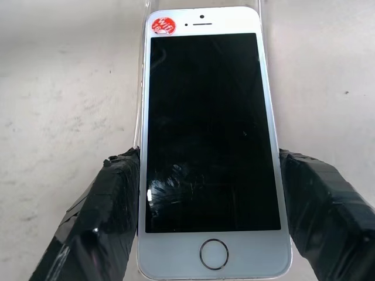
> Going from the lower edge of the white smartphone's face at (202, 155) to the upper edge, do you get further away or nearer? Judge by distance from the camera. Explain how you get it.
Normal (right, down, forward): x=-0.04, y=-0.30, z=-0.95
Result: Further away
